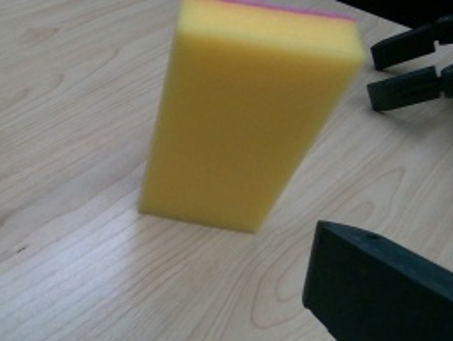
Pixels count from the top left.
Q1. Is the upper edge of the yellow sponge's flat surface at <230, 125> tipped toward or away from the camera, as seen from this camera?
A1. toward the camera

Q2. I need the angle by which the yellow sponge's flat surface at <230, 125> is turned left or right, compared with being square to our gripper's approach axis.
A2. left by 13°

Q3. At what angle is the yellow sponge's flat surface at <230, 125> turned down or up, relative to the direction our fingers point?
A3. down by 32°

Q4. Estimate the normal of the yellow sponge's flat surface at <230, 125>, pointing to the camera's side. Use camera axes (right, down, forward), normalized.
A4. (0.04, 0.68, -0.73)

